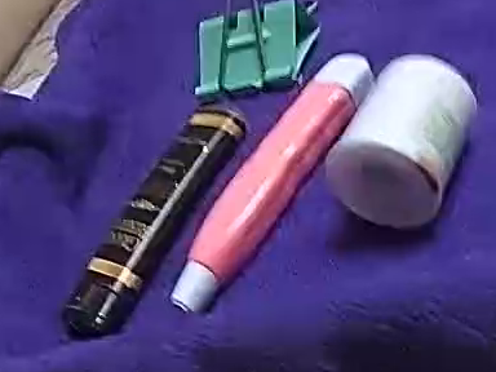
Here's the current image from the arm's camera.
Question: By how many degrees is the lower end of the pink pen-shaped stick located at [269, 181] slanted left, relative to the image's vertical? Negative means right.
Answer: 35

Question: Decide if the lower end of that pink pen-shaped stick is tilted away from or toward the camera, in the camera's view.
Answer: Toward the camera.

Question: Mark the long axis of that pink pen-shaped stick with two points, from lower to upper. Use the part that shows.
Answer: [185, 311] and [364, 59]

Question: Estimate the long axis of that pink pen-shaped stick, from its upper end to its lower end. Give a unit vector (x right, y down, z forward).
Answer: [-0.57, 0.74, -0.37]

